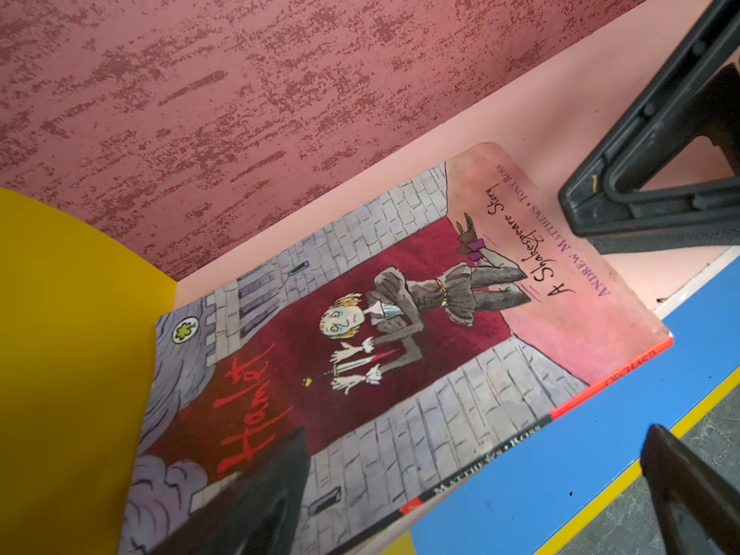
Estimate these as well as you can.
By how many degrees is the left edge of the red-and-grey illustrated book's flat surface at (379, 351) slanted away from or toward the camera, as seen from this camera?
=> away by 31°
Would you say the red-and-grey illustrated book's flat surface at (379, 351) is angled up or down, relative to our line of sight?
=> up
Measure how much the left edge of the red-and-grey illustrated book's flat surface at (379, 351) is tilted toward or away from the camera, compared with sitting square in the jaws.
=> away by 15°
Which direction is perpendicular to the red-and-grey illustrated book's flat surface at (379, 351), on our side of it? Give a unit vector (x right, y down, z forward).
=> x=-0.47, y=-0.59, z=-0.65
